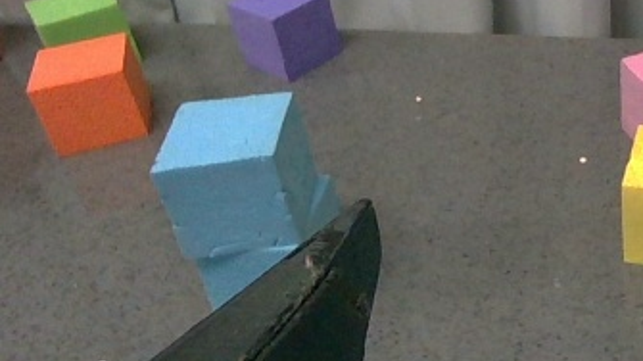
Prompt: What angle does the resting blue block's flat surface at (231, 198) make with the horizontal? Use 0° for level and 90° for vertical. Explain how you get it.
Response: Normal (right, down, forward): [-0.16, 0.62, -0.77]
Up: [-0.22, -0.77, -0.60]
Result: 89°

